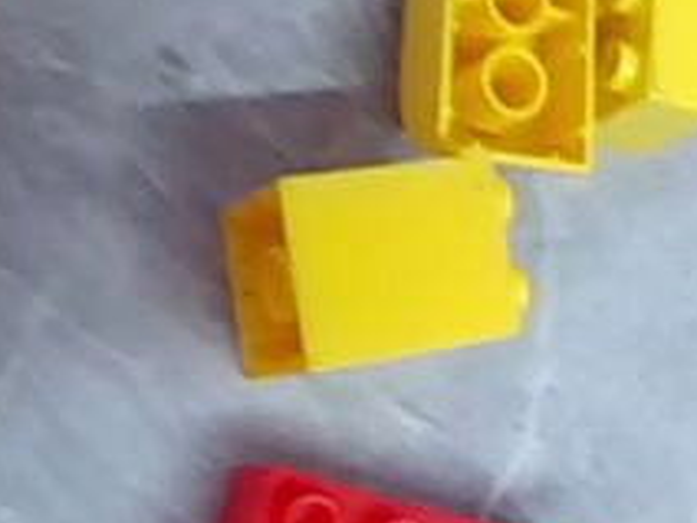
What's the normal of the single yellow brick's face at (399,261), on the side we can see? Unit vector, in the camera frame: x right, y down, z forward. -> [0.38, -0.15, -0.91]
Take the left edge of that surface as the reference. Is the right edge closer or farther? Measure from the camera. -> farther
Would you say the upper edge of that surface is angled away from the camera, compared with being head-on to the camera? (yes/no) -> yes
